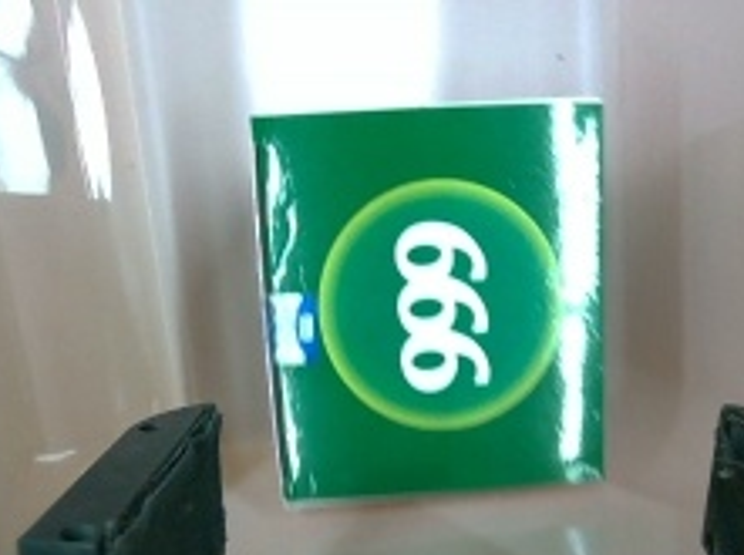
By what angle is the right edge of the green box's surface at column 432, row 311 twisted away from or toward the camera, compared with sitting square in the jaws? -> 2° away from the camera
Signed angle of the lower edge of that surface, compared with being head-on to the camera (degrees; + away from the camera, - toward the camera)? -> 4
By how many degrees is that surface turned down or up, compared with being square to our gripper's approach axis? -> 7° up
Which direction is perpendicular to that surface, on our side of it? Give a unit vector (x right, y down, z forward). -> [0.00, 0.02, -1.00]
